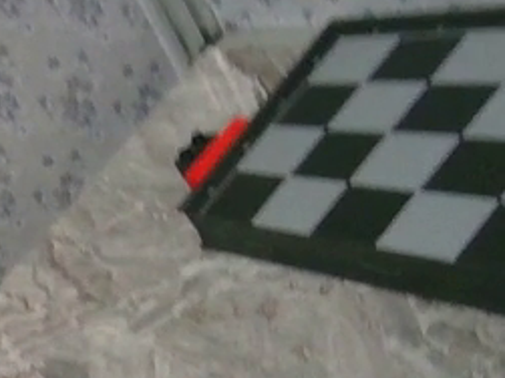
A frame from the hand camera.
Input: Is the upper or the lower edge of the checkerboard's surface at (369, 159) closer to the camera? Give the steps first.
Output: Normal (right, down, forward): x=-0.36, y=-0.68, z=-0.63
Result: The lower edge
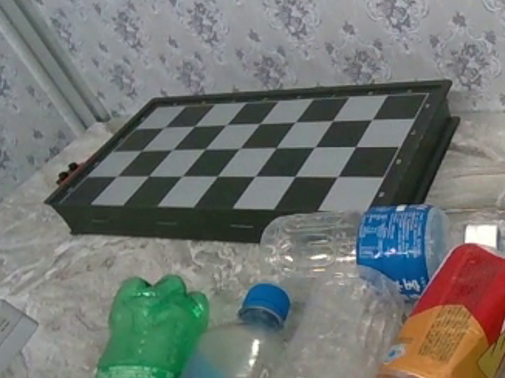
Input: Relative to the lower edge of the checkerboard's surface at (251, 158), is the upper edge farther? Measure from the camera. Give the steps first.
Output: Normal (right, down, forward): x=-0.39, y=-0.76, z=-0.51
Result: Yes
